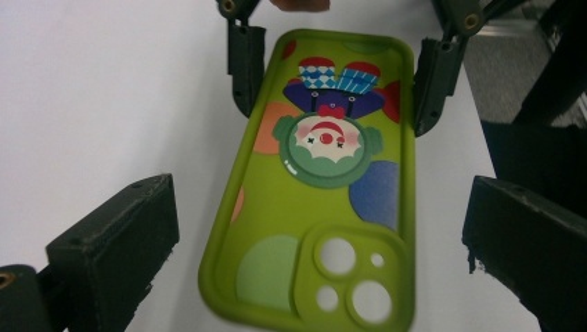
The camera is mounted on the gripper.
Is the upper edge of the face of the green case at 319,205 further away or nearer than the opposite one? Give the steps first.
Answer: Normal (right, down, forward): [-0.08, -0.49, -0.87]
Result: Further away
